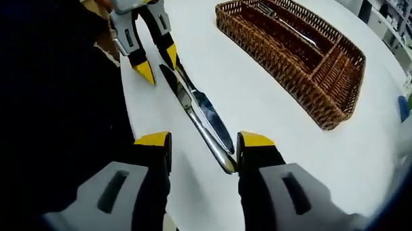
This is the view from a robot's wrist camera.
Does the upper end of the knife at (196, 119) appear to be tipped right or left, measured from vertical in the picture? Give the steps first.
Ends: upper (163, 63); lower (233, 173)
Result: left
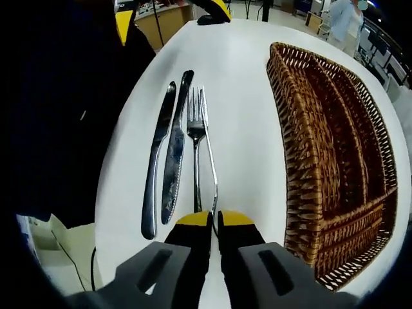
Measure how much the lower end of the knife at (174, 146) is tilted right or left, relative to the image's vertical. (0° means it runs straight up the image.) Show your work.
Ends: lower (169, 224); upper (188, 69)
Result: left by 7°
